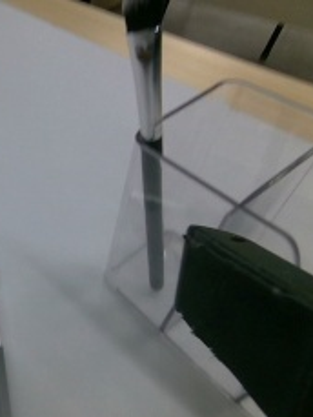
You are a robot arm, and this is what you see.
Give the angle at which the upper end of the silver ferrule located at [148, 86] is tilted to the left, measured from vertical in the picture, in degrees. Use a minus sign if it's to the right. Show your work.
Ends: upper [145, 29]; lower [151, 140]
Result: 4
